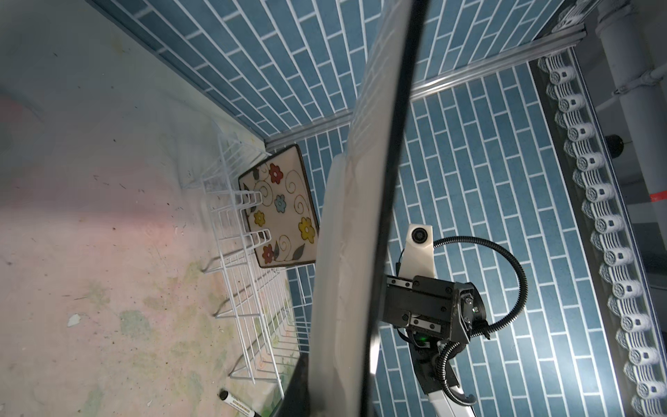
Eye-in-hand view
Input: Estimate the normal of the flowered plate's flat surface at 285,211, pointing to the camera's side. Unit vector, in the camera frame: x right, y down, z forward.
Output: [-0.54, 0.16, -0.83]
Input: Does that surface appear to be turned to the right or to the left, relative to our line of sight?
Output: left
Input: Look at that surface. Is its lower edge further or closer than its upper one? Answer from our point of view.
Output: further
